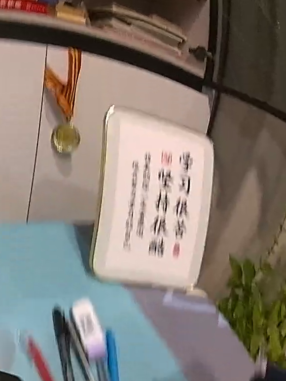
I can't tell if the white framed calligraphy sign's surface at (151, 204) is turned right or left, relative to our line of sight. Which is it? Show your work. Normal (right, down, forward): x=0.45, y=-0.02, z=-0.89
Result: right
